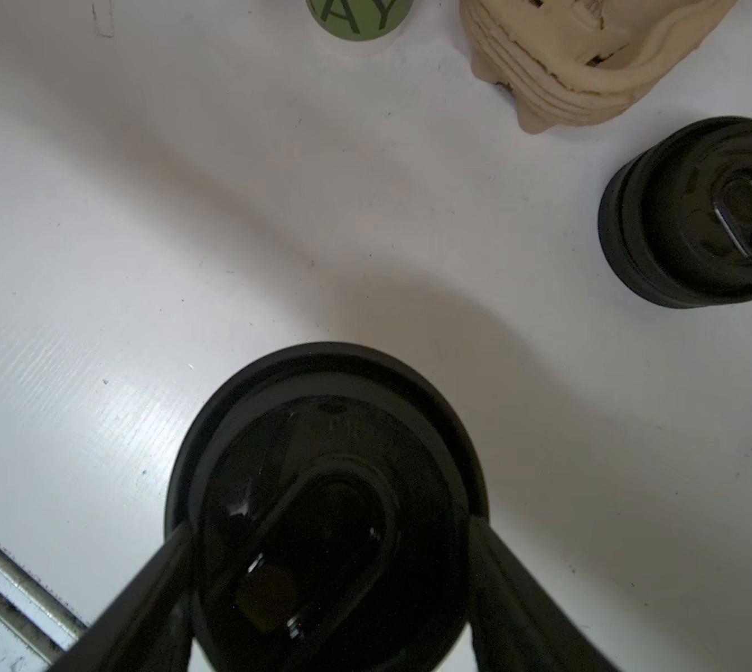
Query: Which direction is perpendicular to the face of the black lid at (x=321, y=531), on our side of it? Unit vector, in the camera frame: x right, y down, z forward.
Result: [0.11, -0.06, -0.99]
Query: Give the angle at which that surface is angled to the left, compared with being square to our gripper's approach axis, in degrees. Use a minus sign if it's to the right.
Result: 1
